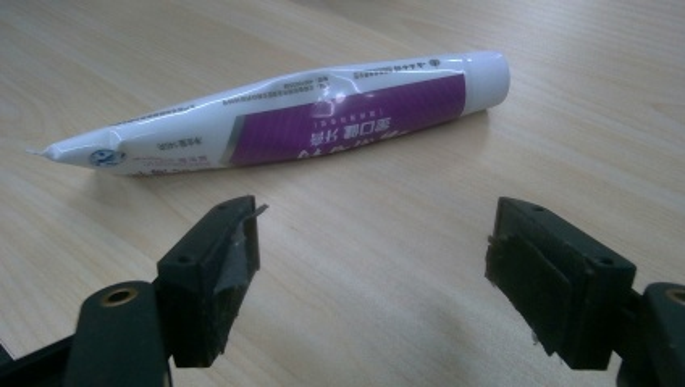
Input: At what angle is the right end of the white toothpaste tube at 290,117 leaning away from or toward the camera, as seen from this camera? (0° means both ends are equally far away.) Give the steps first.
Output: Ends: right 508,76; left 44,165
Axis, left to right (right, down, forward): x=0.96, y=-0.22, z=0.16
Result: away by 5 deg
